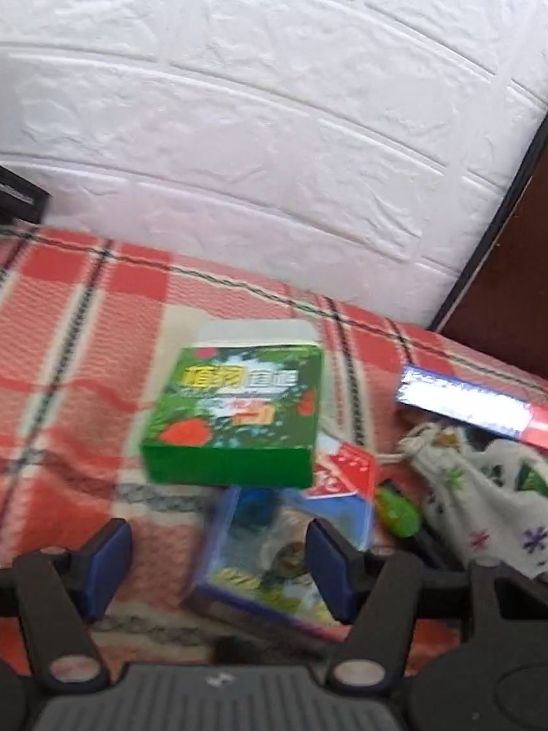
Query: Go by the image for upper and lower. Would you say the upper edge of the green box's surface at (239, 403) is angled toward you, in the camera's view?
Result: No
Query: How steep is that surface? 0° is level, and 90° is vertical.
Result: 27°
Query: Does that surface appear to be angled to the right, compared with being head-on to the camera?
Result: No
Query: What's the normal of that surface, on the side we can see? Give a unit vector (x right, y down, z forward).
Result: [-0.10, -0.82, -0.56]
